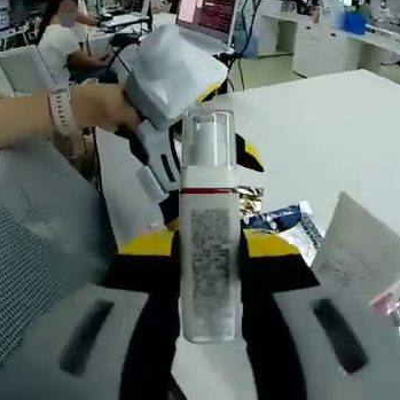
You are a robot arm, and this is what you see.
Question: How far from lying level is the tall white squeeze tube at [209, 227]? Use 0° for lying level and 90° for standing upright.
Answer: 40°

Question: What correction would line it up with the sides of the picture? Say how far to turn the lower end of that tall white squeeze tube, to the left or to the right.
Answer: turn it 1° left

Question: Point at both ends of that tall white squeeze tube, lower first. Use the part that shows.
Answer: [210, 342] and [208, 110]

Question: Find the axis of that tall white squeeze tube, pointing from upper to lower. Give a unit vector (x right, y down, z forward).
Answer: x=0.00, y=1.00, z=-0.03

